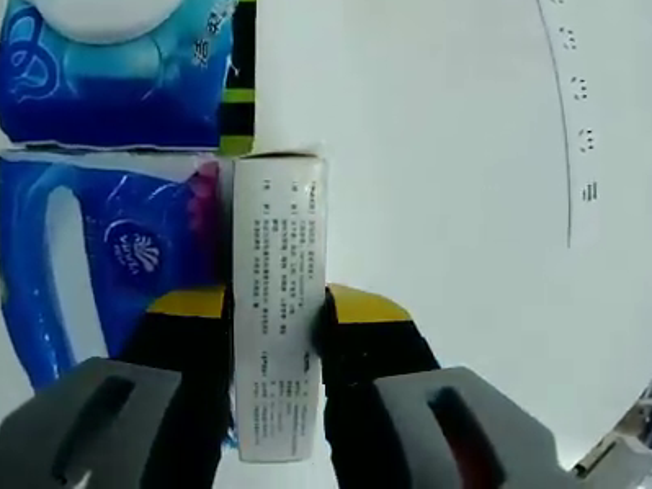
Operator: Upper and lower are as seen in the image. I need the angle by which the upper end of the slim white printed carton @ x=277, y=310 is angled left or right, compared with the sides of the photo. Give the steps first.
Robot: Ends: upper x=281, y=152; lower x=272, y=463
Result: 2 deg right
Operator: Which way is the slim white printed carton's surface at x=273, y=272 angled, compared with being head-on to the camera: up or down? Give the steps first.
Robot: Normal (right, down, forward): x=0.25, y=0.14, z=-0.96
Result: down
